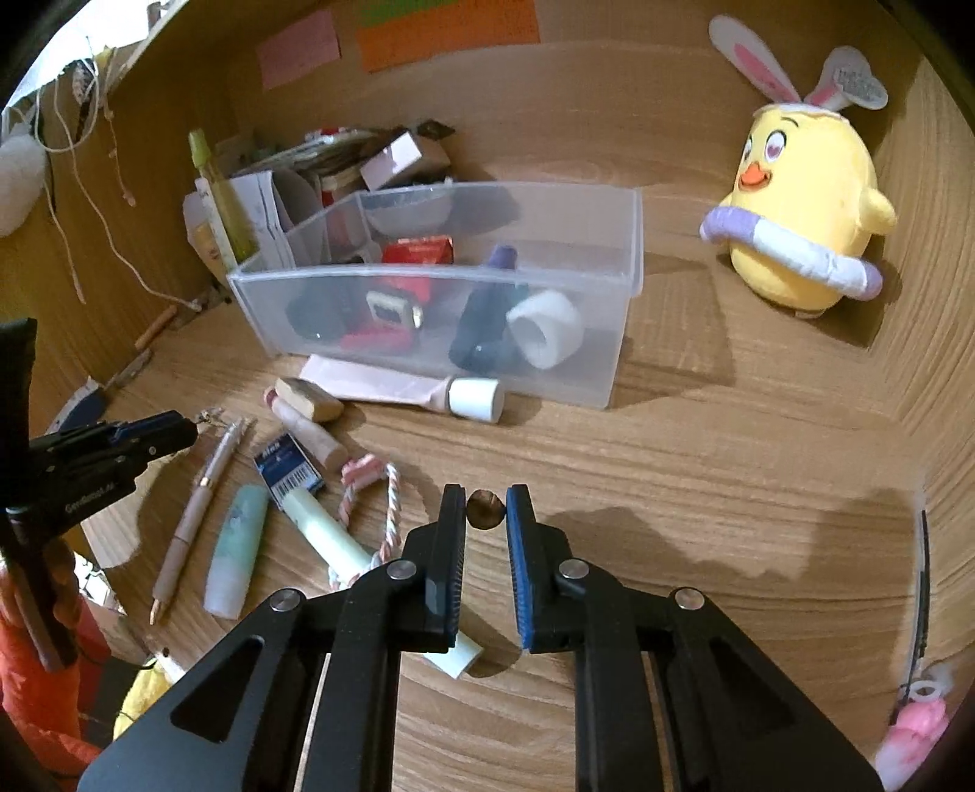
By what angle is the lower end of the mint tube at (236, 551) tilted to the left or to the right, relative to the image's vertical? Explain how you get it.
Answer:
Ends: lower (222, 619); upper (256, 484)
Result: 14° left
